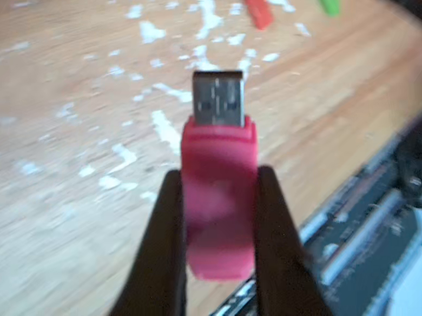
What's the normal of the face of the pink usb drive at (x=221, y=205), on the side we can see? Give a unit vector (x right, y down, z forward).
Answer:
[-0.05, 0.55, -0.83]
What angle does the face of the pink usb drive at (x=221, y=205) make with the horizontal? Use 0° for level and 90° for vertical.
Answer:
43°
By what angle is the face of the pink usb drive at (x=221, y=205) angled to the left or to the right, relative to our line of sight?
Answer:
left by 2°
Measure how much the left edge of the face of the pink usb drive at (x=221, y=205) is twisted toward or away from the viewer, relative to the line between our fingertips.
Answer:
away by 1°
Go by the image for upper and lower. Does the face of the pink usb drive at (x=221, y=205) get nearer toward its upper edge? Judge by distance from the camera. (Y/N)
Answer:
Y
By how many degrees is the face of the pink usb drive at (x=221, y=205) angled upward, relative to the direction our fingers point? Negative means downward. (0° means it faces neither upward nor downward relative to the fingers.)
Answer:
18
